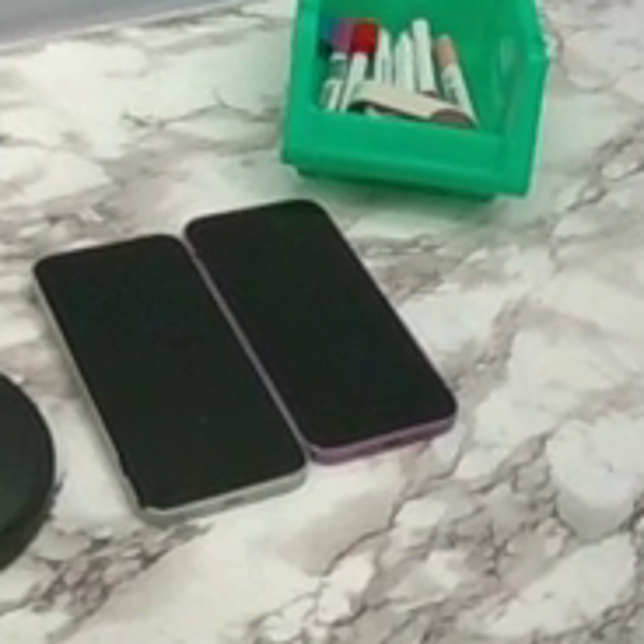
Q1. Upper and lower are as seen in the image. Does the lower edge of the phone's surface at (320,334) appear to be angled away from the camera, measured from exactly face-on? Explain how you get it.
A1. Normal (right, down, forward): [0.15, -0.72, -0.68]
Result: nope

